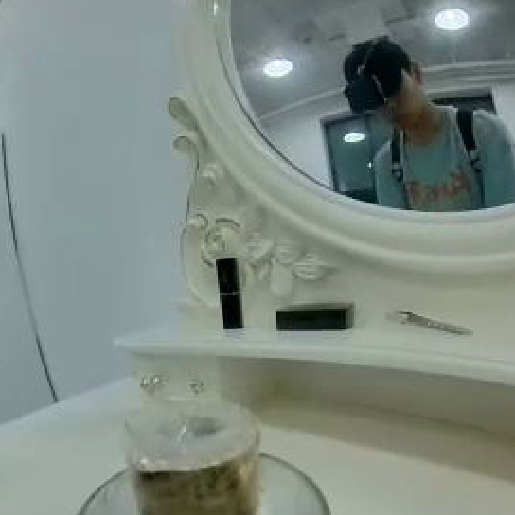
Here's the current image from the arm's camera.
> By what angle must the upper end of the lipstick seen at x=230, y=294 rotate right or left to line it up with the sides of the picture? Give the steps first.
Ends: upper x=225, y=257; lower x=234, y=329
Result: Turn it right by 7 deg
